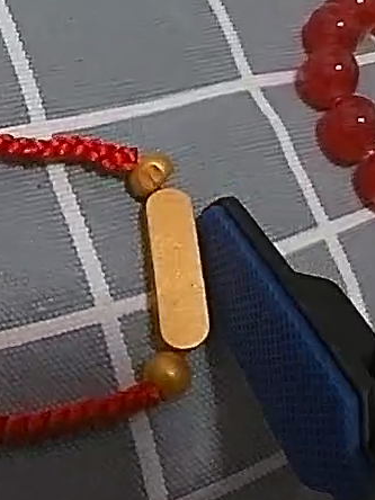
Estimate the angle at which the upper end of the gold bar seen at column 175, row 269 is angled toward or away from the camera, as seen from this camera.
away from the camera by 16 degrees
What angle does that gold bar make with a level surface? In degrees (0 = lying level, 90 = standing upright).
4 degrees
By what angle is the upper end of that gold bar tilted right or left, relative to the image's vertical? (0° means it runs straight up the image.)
left by 7 degrees
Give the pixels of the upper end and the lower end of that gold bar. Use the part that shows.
column 163, row 188 and column 184, row 350
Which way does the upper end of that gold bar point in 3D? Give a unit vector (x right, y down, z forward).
x=-0.16, y=-0.94, z=0.29
